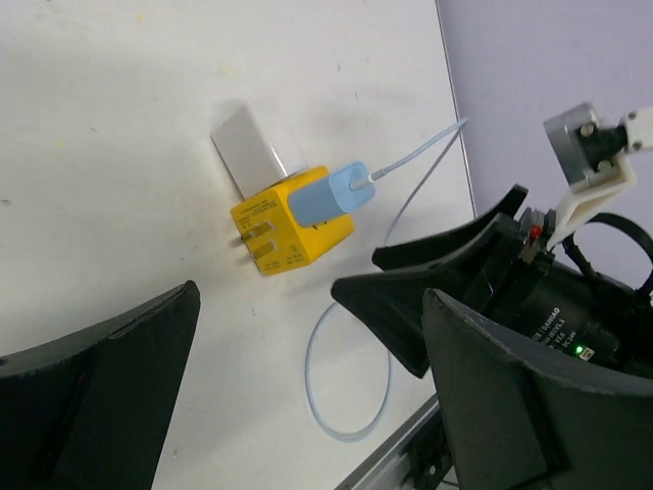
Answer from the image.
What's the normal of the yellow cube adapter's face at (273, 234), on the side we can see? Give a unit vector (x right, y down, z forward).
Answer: (-0.55, 0.41, -0.73)
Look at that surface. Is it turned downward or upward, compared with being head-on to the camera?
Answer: down
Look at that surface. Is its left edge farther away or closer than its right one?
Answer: farther away
